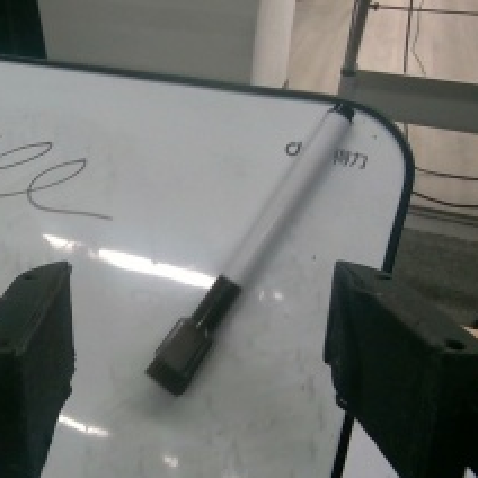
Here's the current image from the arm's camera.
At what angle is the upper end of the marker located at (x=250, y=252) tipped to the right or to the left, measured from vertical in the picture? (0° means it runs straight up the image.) 34° right
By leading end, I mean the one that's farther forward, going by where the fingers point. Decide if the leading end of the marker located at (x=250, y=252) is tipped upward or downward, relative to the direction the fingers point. up
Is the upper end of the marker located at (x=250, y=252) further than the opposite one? yep
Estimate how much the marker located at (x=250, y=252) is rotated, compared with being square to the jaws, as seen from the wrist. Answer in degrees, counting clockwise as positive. 35
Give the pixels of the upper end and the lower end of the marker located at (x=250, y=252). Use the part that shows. (x=346, y=106) and (x=161, y=385)
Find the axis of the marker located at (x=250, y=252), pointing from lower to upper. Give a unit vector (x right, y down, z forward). [0.54, -0.82, 0.17]
